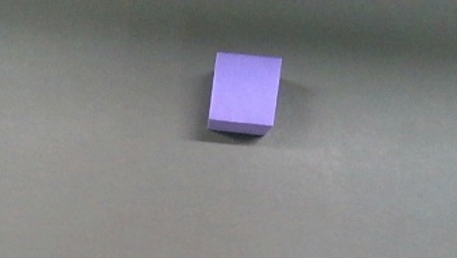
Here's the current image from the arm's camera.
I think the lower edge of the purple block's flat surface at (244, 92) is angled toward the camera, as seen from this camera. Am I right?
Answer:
yes
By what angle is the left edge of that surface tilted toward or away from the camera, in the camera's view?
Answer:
away by 4°
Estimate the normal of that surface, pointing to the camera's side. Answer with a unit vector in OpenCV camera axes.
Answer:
x=-0.09, y=-0.13, z=-0.99
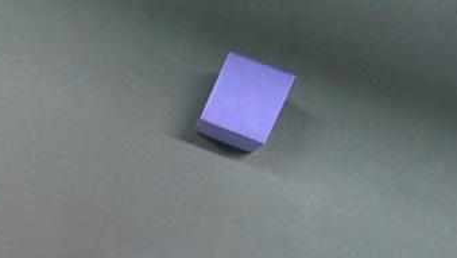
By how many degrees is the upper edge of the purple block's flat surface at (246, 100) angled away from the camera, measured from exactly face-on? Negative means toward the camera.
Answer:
13
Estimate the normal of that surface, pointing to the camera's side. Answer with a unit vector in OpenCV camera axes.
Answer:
x=-0.02, y=-0.18, z=-0.98
